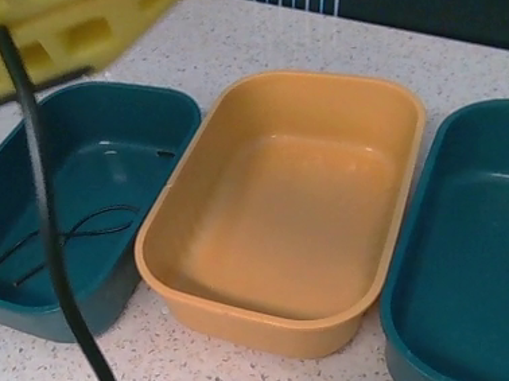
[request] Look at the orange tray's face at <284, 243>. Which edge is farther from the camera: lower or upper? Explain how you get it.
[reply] Normal (right, down, forward): (-0.07, -0.71, -0.70)
Result: Upper
